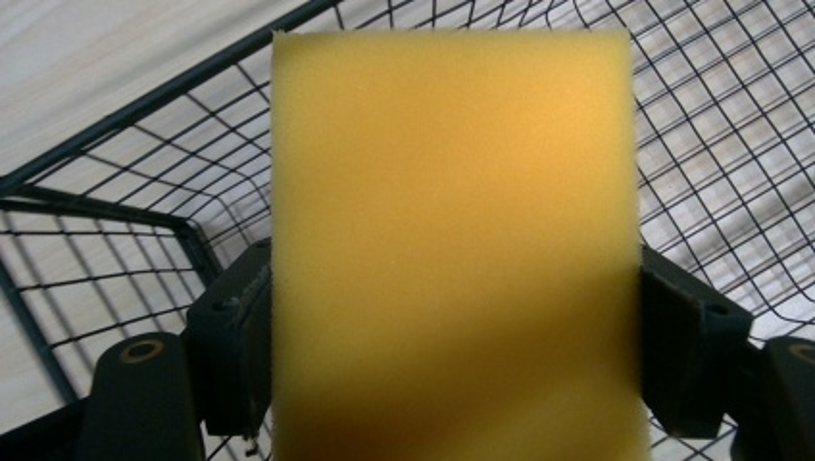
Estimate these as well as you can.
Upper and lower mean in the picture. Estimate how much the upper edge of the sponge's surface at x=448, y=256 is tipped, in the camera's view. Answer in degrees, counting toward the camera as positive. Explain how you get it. Normal (right, down, forward): (0.05, 0.02, -1.00)
Result: 5
